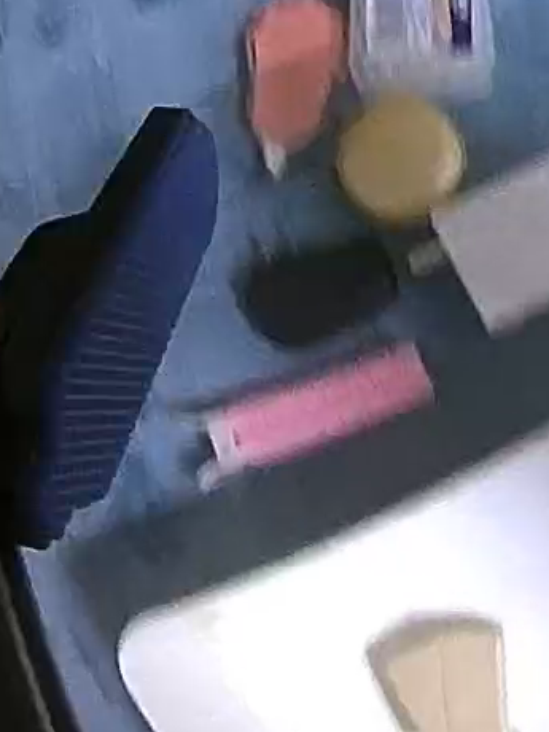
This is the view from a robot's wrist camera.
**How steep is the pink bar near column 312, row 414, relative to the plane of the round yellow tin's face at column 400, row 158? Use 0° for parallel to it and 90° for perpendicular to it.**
3 deg

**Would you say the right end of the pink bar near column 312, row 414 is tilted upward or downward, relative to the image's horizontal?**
Upward

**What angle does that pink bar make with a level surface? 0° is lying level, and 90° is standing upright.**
1 deg

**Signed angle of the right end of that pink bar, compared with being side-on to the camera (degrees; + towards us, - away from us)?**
9

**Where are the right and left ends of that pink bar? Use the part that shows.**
column 427, row 369 and column 196, row 453

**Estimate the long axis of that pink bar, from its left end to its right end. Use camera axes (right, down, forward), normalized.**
(0.91, -0.36, -0.18)

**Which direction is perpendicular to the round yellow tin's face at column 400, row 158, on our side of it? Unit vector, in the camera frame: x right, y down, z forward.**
(-0.24, -0.01, -0.97)

